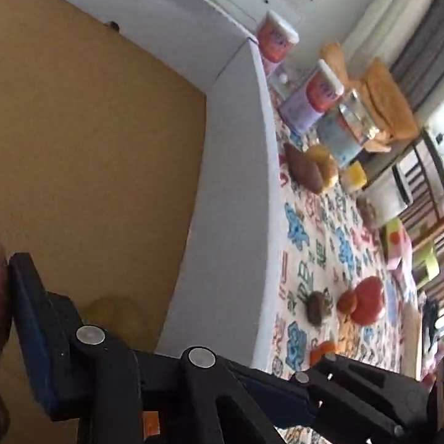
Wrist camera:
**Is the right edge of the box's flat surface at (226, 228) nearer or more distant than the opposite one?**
Nearer.

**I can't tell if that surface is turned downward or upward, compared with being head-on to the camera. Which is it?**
Upward.

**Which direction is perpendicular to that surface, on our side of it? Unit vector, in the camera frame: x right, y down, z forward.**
[-0.72, -0.52, -0.47]

